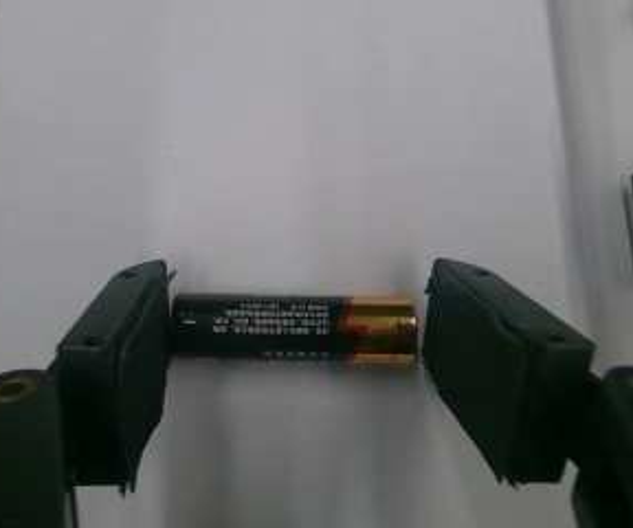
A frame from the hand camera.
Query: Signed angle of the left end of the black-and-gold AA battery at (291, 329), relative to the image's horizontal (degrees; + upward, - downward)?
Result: 3
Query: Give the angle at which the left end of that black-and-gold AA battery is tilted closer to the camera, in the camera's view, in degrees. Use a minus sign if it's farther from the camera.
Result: 5
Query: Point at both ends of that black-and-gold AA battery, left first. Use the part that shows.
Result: (171, 323) and (416, 335)
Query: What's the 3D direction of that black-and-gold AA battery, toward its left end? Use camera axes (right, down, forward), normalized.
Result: x=-0.99, y=-0.05, z=-0.12
